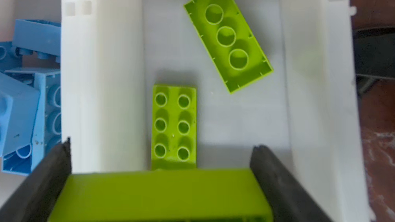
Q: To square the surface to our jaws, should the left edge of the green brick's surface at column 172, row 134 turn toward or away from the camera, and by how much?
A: turn it toward the camera by 13°
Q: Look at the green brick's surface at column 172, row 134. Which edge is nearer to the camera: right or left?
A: the right edge
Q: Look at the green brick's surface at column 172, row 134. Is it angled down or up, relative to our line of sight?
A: down
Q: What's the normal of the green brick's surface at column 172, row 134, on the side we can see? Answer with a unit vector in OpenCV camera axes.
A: (-0.08, 0.22, -0.97)
